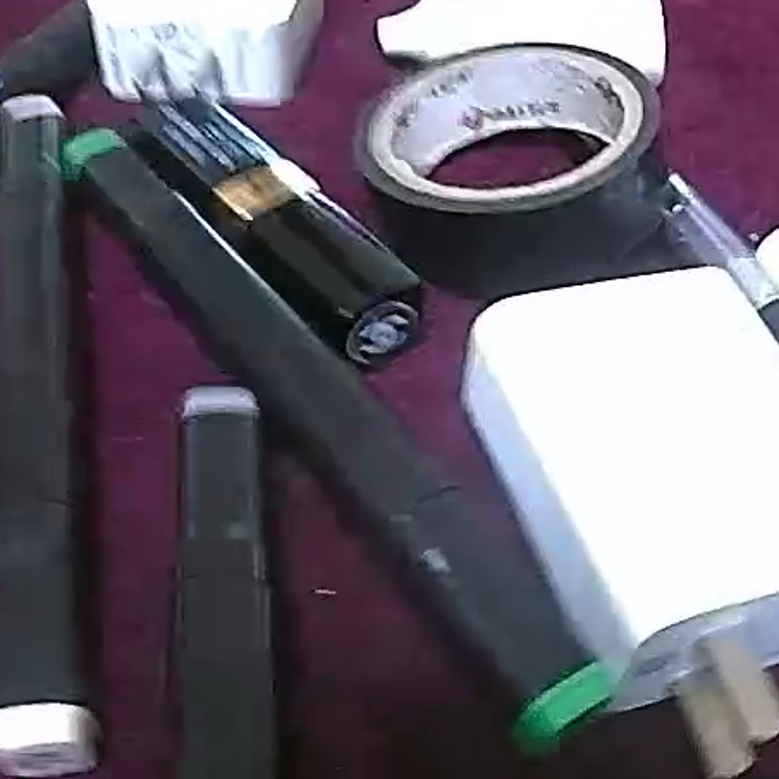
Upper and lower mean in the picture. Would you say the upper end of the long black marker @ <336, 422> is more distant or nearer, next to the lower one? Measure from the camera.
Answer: more distant
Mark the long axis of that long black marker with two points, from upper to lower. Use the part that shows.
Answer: <73, 141> and <583, 720>
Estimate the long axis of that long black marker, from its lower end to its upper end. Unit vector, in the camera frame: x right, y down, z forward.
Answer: x=-0.58, y=-0.62, z=0.53
